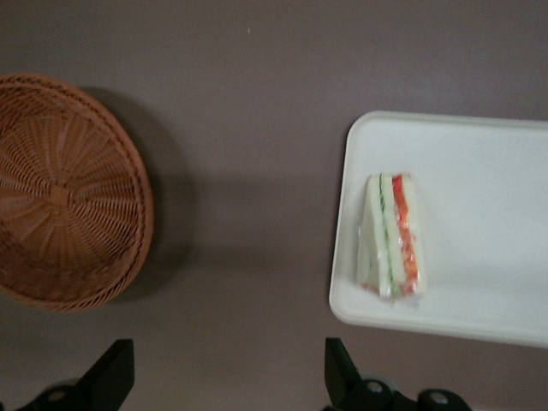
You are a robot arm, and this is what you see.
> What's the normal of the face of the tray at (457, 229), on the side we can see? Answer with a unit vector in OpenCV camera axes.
(-0.12, 0.20, -0.97)
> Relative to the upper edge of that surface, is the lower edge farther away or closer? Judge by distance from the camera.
farther away
